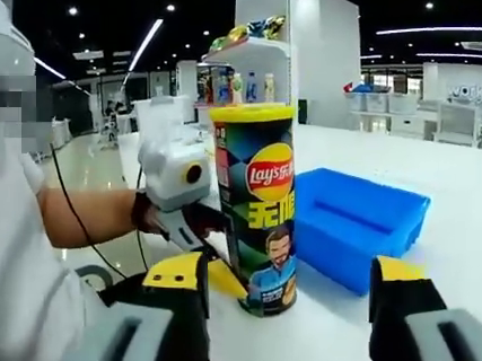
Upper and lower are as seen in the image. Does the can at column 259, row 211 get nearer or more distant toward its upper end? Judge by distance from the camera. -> Nearer.
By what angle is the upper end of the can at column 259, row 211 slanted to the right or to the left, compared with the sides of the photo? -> 6° left.
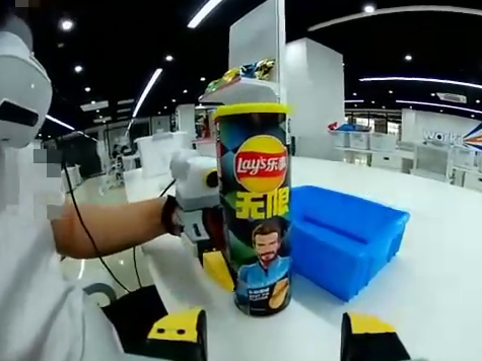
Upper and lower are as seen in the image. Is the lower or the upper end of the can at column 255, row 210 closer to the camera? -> Upper.
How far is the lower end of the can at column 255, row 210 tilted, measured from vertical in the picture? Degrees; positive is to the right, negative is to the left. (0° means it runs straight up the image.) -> 5
